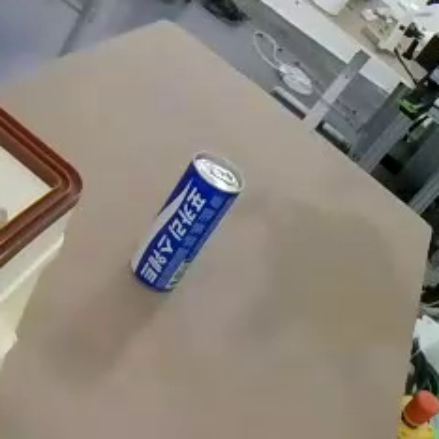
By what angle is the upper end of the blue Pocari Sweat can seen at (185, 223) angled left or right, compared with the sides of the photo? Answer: right by 32°
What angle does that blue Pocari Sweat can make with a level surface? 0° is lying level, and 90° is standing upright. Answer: 87°
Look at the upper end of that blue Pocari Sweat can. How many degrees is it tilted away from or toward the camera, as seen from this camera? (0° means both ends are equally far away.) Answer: toward by 30°
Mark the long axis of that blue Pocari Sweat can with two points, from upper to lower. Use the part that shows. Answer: (226, 161) and (147, 286)
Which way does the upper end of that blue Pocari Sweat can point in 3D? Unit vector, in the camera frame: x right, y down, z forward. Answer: (0.50, -0.73, -0.47)
